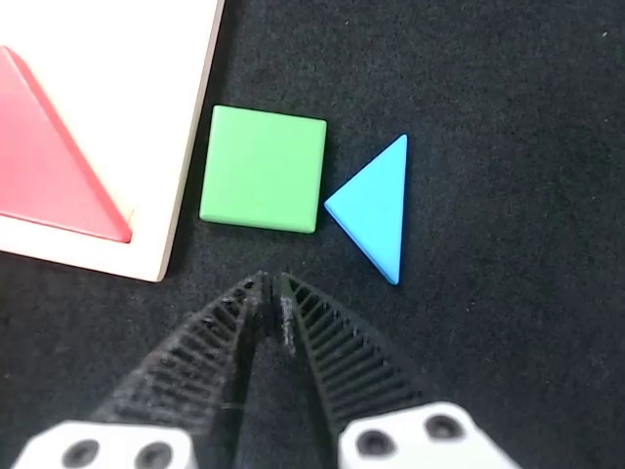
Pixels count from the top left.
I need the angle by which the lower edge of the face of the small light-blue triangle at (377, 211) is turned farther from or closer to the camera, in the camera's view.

6 degrees closer to the camera.

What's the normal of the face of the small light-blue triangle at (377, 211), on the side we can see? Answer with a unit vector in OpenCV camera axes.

(0.06, -0.04, -1.00)

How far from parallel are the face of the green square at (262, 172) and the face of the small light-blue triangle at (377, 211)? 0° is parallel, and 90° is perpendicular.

1 degree.

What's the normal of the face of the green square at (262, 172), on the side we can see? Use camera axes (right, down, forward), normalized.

(0.07, -0.04, -1.00)

